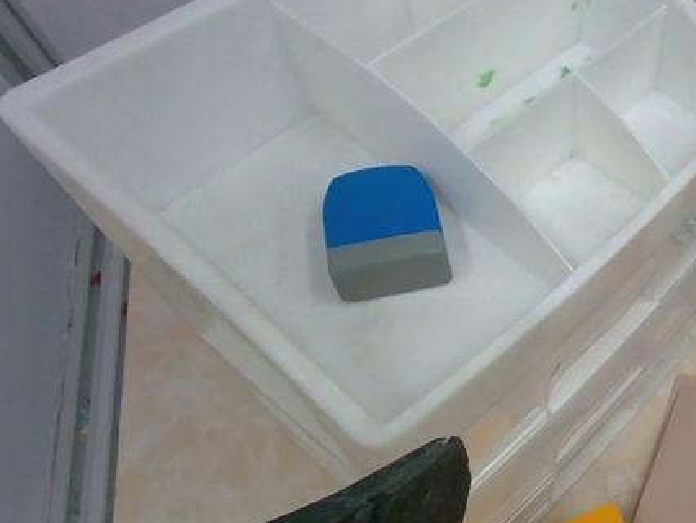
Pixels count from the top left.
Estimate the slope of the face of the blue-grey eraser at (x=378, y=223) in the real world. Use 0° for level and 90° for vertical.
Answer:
2 deg.
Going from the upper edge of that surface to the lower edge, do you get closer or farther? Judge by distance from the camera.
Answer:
Closer.
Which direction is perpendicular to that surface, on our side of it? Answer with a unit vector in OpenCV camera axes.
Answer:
[-0.21, -0.60, -0.77]
